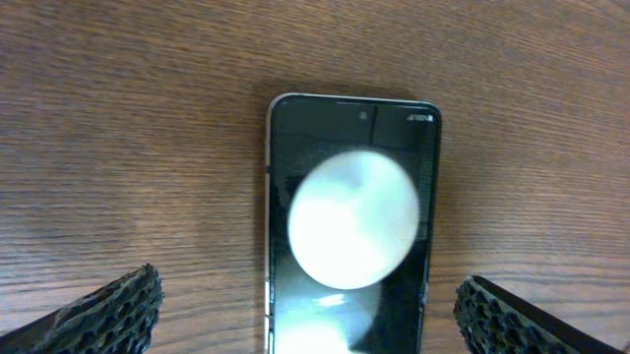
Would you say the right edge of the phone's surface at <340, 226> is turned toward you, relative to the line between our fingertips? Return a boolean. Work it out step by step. Normal (right, down, forward): x=0.27, y=0.14, z=-0.95
Line between the fingertips: x=1.00, y=0.01, z=0.00
Result: false
